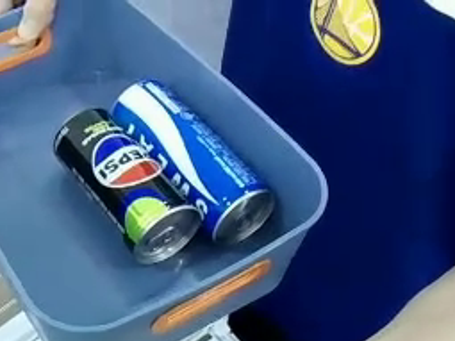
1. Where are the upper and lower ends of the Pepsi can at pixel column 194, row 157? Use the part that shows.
column 126, row 89 and column 259, row 228
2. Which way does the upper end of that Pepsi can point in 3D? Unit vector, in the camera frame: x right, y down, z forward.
(-0.61, -0.66, 0.44)
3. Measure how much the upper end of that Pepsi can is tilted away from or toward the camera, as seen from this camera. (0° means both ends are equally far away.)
30° away.
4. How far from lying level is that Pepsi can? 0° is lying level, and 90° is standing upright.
1°.
